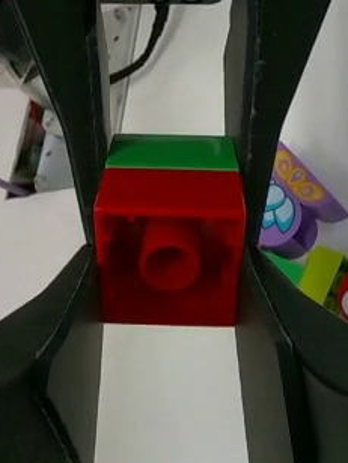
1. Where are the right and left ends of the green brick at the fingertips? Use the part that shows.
(237, 155) and (108, 149)
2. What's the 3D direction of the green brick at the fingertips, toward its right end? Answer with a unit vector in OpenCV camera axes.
x=1.00, y=0.05, z=0.00
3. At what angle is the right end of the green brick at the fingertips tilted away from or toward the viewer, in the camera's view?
Toward by 1°.
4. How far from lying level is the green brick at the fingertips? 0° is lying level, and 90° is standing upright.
32°.
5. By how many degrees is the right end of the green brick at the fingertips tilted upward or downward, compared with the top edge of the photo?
Down by 3°.
